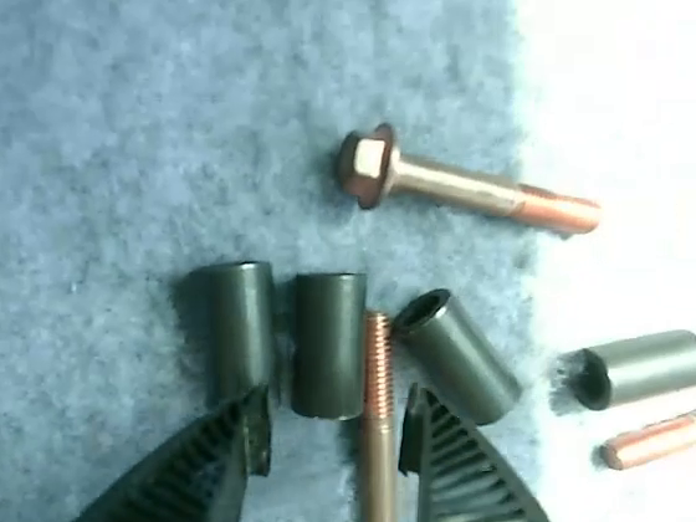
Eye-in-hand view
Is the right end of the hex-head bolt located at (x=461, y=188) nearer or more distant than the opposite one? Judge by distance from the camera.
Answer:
more distant
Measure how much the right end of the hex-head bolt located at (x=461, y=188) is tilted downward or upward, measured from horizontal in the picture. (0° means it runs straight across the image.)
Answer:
14° down
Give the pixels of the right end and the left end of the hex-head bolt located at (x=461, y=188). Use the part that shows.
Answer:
(x=599, y=223) and (x=336, y=156)
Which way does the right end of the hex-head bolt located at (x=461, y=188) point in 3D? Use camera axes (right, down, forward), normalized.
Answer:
(0.90, 0.17, 0.40)
